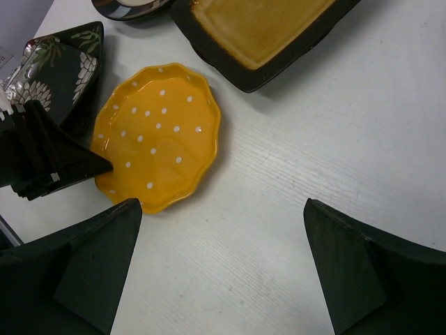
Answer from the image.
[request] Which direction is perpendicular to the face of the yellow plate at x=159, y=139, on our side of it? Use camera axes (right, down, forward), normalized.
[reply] [-0.36, -0.20, -0.91]
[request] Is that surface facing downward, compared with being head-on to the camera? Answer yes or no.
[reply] No
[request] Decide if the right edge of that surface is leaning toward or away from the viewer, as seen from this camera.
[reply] Toward the viewer
